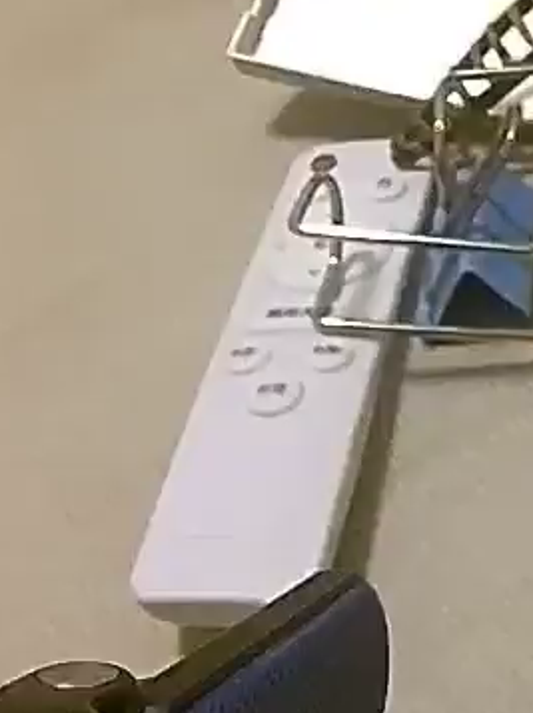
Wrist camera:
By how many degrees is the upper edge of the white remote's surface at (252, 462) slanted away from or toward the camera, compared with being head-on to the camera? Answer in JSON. {"direction": "away", "degrees": 45}
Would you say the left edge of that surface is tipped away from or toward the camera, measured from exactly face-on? away
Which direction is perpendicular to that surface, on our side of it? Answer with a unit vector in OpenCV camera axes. [-0.29, -0.72, -0.63]
